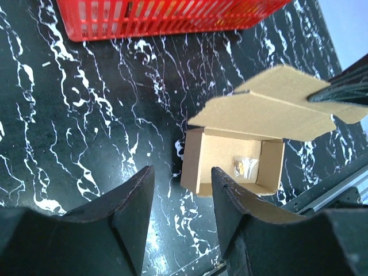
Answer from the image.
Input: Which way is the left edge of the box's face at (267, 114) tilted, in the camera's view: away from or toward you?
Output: toward
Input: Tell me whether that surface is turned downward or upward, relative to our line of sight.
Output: down
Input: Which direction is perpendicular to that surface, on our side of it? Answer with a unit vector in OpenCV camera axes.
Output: x=0.14, y=0.89, z=-0.42
